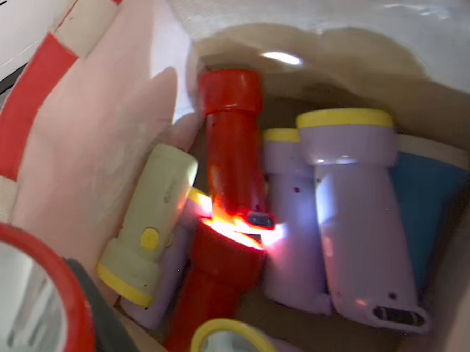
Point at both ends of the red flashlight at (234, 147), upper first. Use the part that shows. (227, 69) and (241, 231)
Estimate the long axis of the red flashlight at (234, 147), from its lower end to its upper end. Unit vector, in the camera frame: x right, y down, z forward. (-0.01, -0.99, 0.14)
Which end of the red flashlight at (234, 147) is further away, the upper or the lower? upper
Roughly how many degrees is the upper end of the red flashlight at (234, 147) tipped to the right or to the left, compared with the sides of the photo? 5 degrees left
